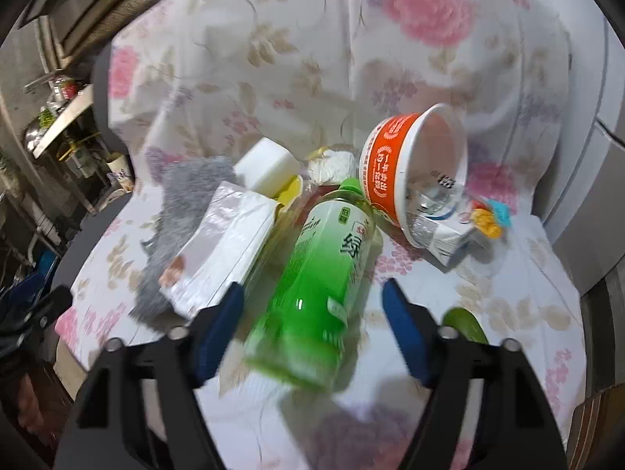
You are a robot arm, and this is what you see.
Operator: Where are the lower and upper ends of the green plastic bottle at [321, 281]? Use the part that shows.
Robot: [283, 381] and [357, 179]
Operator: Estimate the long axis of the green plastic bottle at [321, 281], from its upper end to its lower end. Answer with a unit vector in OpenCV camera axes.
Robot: (-0.32, 0.72, -0.61)
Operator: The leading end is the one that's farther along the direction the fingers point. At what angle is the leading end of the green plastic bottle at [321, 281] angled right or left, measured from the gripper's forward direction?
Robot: Right by 22°.
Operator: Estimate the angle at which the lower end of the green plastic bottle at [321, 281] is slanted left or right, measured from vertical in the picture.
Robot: Left by 20°.
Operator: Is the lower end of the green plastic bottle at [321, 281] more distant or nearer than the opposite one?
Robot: Nearer.
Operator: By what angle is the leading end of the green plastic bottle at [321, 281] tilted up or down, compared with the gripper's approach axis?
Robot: Up by 33°.
